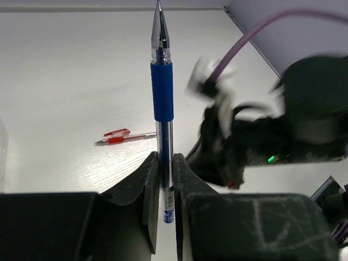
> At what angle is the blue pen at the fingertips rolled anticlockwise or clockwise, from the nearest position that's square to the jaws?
0 degrees.
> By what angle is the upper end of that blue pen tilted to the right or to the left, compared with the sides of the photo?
3 degrees to the left.
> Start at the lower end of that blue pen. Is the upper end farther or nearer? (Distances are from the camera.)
Nearer.
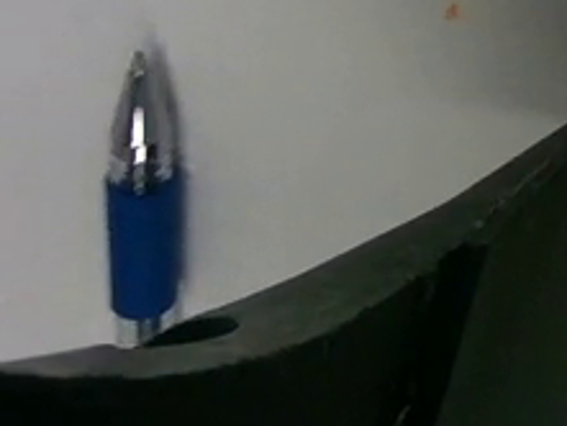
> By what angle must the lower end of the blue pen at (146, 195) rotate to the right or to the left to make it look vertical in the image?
Turn it 1 degree to the left.
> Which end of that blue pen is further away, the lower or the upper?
The lower end.
